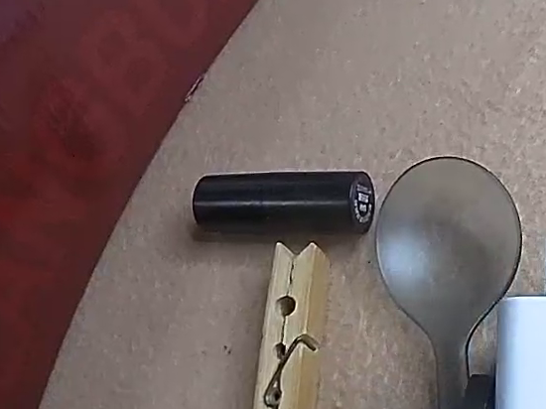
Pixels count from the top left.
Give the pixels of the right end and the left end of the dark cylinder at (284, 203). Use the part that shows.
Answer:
(375, 203) and (193, 204)
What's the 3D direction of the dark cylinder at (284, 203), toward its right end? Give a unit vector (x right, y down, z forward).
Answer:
(0.86, 0.00, -0.51)
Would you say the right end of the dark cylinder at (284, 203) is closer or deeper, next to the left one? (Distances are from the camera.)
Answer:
Closer.
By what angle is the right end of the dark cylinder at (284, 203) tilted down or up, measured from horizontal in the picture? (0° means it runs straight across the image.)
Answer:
0°.
